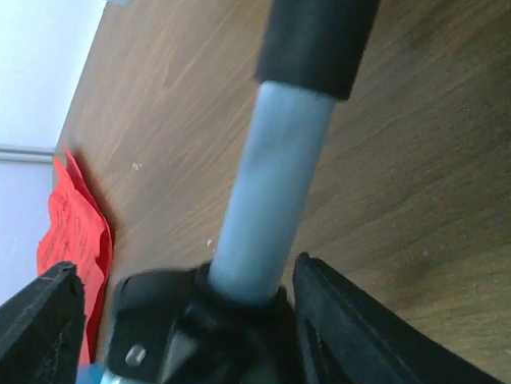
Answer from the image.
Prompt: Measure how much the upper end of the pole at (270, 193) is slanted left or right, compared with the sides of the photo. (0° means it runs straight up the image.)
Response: 16° right

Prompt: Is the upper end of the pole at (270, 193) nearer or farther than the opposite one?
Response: Nearer

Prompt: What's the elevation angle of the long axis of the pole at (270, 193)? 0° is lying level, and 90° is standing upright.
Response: 5°

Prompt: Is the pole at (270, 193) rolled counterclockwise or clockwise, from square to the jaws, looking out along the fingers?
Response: Clockwise

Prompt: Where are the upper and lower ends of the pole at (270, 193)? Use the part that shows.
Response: (300, 87) and (238, 301)

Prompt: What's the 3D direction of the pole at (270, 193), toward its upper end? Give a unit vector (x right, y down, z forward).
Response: x=0.27, y=-0.94, z=-0.19

